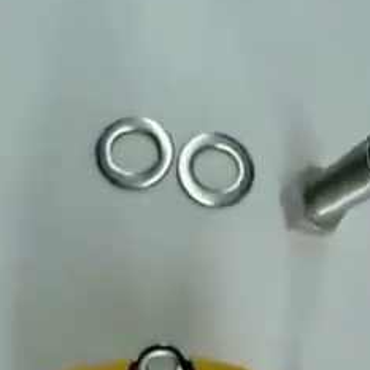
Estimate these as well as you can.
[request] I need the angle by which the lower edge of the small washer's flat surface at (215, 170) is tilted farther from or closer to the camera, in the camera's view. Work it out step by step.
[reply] Normal (right, down, forward): x=0.11, y=-0.29, z=-0.95
Result: 20 degrees closer
